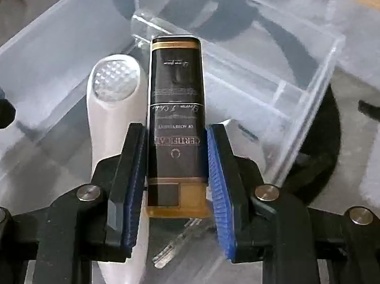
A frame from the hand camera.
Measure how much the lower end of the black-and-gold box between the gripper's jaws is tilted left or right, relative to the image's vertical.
Right by 2°

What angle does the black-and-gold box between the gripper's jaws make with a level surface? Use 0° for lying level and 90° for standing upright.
5°

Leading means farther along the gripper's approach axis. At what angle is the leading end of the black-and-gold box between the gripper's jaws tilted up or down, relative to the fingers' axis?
Up by 41°

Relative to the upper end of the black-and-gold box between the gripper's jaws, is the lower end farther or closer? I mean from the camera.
Closer

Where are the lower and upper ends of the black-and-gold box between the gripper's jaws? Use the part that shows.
column 180, row 219 and column 173, row 35

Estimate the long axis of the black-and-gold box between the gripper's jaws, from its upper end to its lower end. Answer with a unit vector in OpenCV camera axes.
[0.06, 0.94, -0.33]

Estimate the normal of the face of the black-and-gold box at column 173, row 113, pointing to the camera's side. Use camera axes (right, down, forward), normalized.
[0.01, -0.34, -0.94]

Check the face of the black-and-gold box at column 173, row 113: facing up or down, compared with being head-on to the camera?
Up

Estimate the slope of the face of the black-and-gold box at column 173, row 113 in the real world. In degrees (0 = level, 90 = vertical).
5°

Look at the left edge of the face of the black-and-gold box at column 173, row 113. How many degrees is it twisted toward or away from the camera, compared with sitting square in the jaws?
Away by 2°

